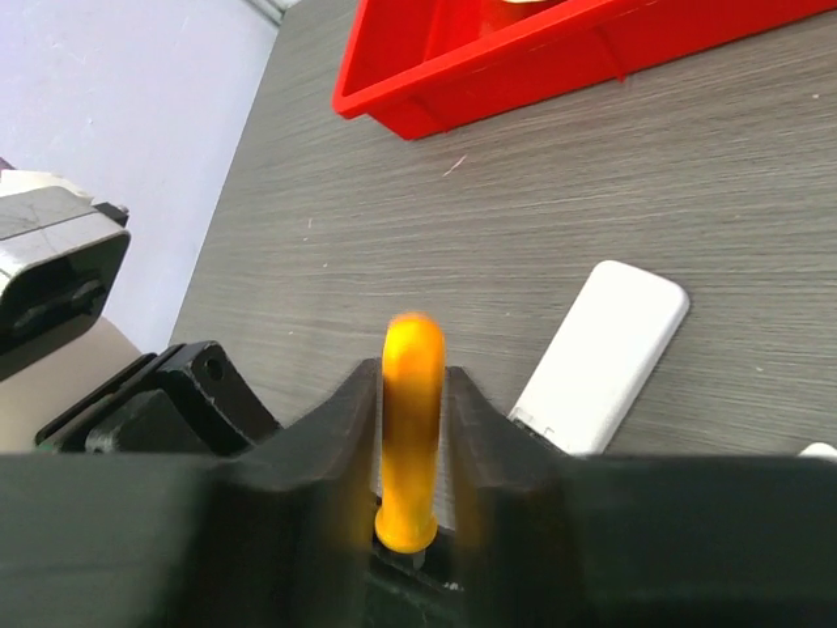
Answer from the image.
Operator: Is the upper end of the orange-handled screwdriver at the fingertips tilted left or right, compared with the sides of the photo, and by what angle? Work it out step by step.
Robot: Ends: upper (415,313); lower (409,553)
Result: right by 1 degree
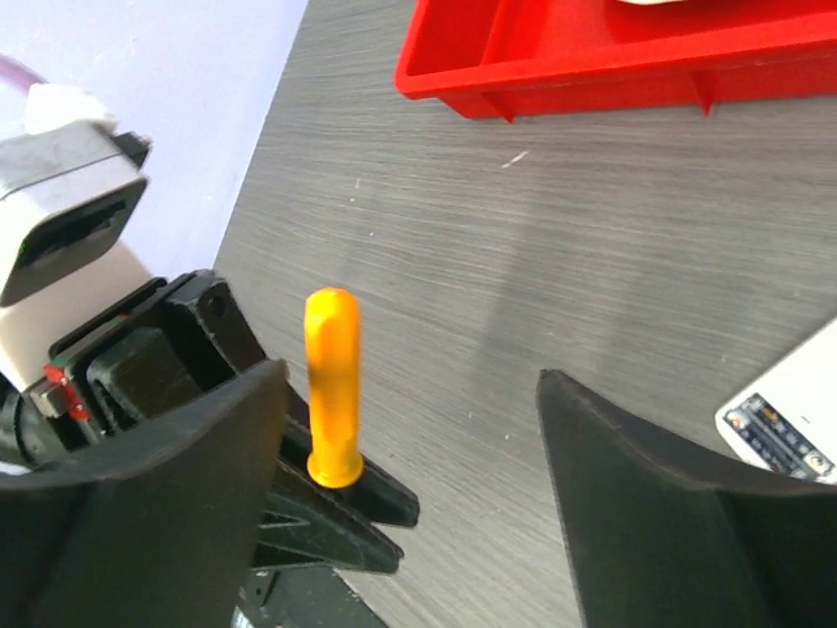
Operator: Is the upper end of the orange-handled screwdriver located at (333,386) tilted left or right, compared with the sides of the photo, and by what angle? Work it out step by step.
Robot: Ends: upper (332,288); lower (335,488)
Result: left by 1 degree
